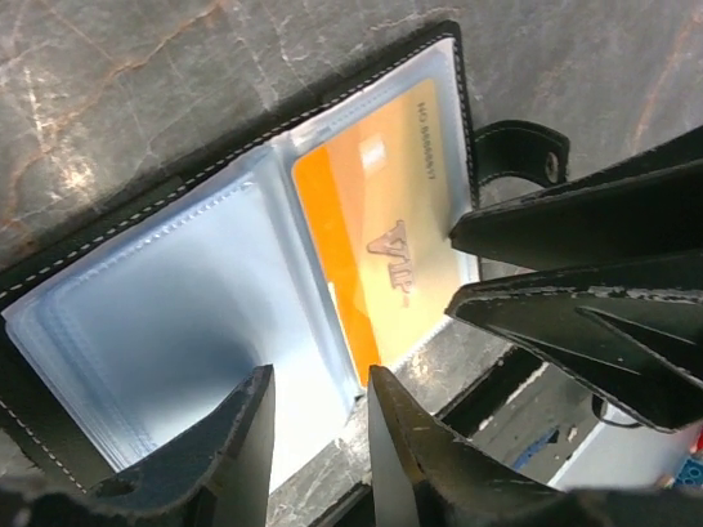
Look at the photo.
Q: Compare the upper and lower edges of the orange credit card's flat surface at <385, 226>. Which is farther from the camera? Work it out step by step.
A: Normal (right, down, forward): (0.68, 0.30, -0.66)
Result: Lower
